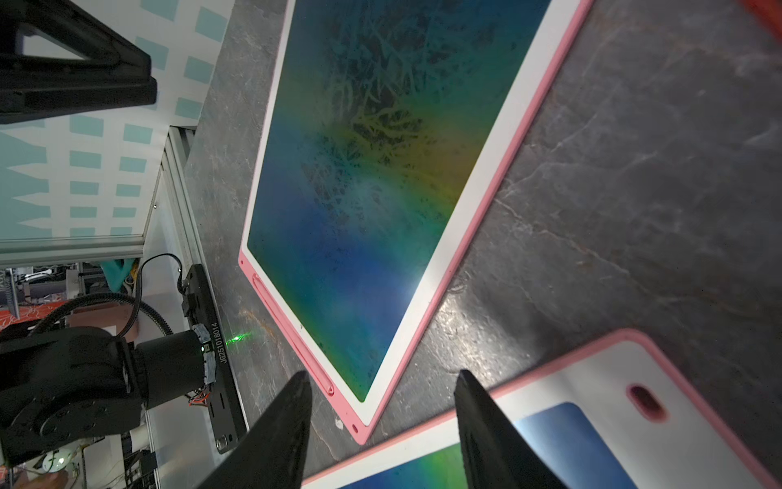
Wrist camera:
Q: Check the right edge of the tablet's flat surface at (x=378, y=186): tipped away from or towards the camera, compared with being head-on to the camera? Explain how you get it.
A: Normal (right, down, forward): [-0.62, 0.06, -0.78]
Result: Towards.
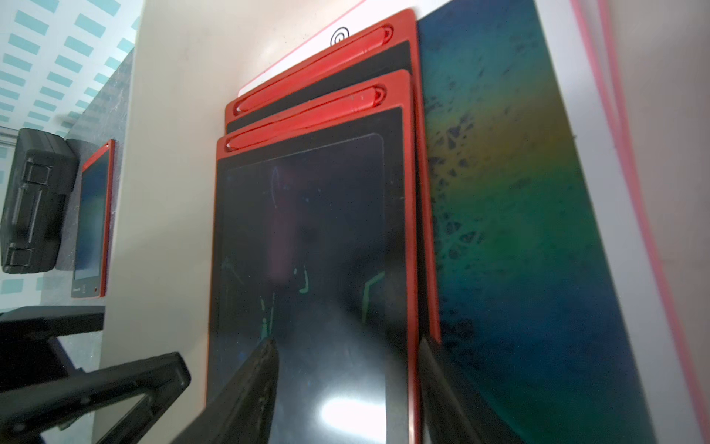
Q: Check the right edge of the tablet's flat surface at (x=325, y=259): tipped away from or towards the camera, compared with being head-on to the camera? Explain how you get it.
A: Normal (right, down, forward): [-0.51, -0.10, -0.85]
Result: Towards.
